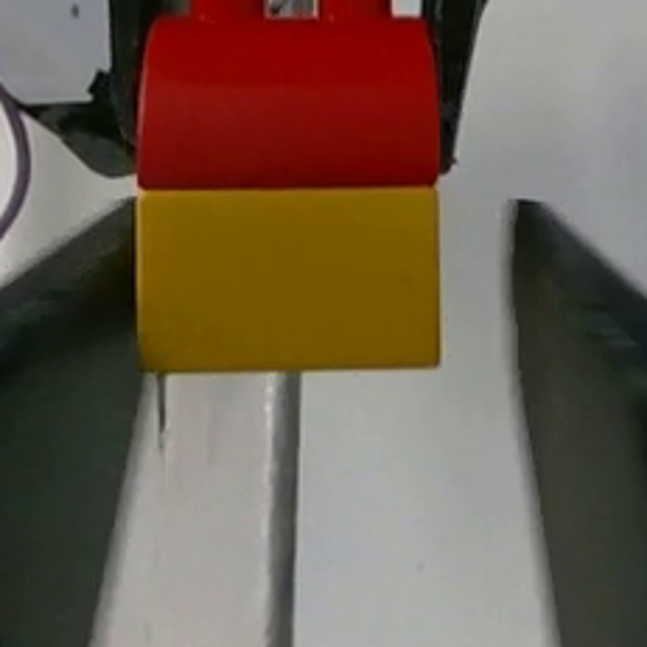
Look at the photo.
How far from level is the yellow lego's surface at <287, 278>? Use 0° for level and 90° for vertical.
54°

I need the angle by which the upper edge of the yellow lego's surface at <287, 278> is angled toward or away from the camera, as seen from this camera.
12° toward

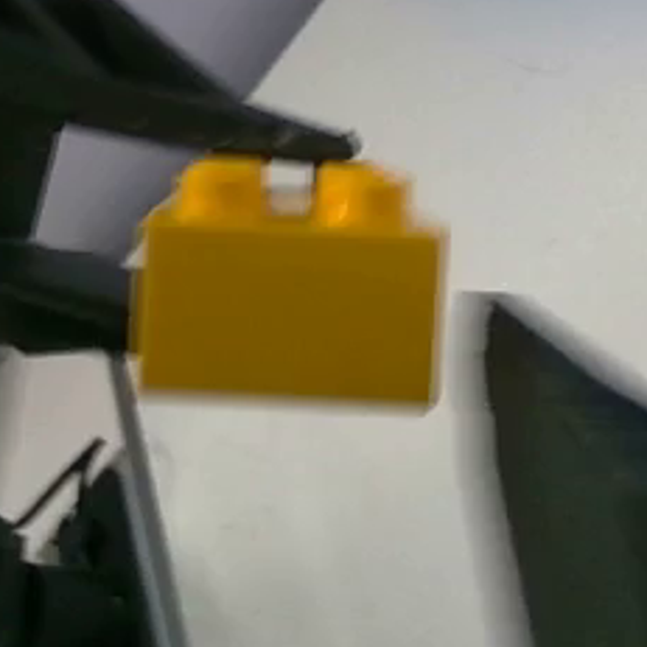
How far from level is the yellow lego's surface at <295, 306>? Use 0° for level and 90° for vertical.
57°

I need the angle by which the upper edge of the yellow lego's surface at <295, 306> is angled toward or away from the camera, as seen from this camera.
12° toward

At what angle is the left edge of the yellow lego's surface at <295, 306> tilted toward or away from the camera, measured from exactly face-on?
2° away

